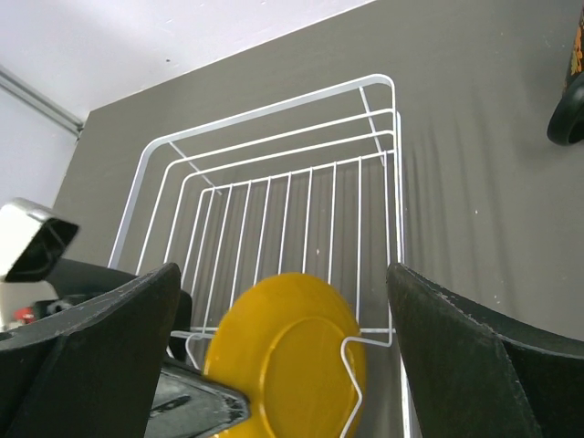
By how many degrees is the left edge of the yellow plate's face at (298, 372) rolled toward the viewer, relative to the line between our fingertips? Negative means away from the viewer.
35
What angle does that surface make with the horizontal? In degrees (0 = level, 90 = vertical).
63 degrees
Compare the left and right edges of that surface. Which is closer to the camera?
left
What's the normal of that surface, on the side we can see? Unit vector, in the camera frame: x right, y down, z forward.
(0.59, -0.19, -0.78)
